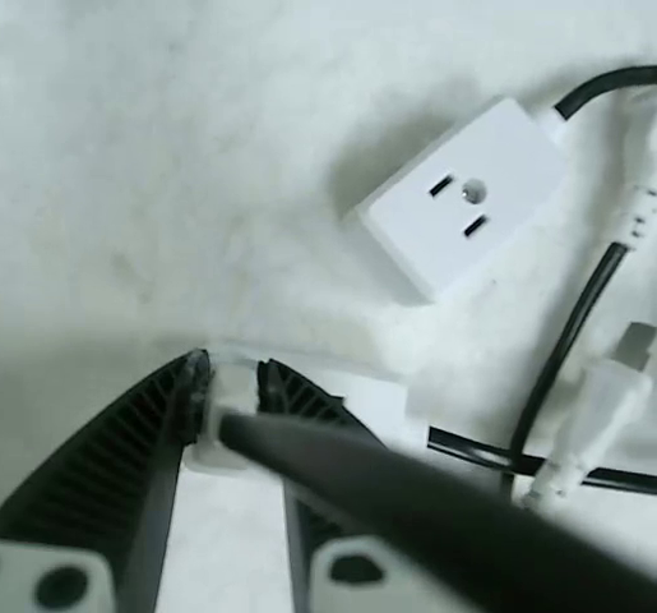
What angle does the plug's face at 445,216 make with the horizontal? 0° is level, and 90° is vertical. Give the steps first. Normal (right, down, forward): (0.19, 0.03, -0.98)
Up: (0.18, 0.01, -0.98)
Result: 1°
